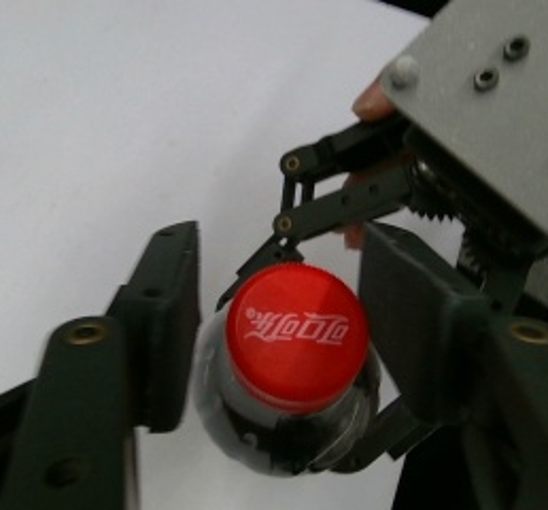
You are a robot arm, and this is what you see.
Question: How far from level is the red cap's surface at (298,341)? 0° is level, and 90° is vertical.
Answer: 5°

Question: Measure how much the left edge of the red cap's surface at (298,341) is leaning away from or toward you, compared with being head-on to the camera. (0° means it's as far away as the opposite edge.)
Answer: 8° toward

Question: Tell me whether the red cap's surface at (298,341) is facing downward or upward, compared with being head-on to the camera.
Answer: up

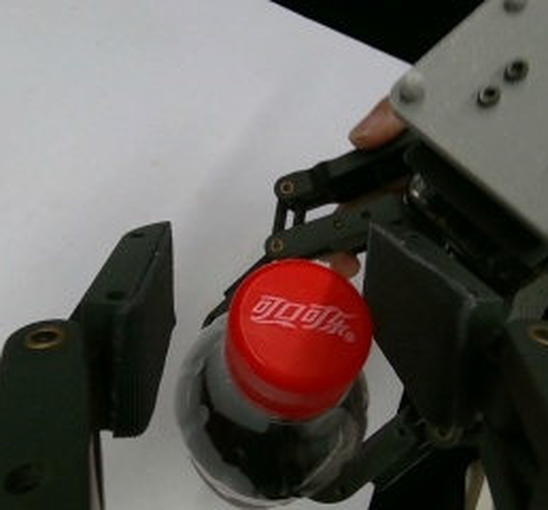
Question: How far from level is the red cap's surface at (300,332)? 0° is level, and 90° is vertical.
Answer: 9°

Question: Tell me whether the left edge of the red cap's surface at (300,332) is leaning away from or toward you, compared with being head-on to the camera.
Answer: toward

